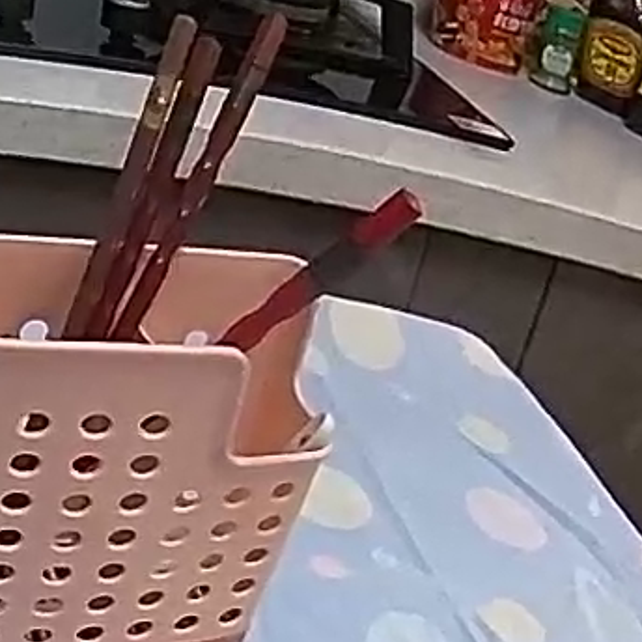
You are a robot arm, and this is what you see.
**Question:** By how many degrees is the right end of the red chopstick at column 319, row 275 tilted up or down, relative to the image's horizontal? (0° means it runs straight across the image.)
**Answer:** 38 degrees up

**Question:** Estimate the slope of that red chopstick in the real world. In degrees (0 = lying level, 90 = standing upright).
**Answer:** 58 degrees

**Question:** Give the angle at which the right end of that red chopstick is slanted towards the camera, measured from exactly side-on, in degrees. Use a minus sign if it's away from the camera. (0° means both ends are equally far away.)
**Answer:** 22

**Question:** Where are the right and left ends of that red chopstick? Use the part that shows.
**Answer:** column 416, row 198 and column 221, row 352

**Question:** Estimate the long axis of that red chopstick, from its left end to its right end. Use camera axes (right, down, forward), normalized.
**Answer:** (0.74, -0.54, -0.39)

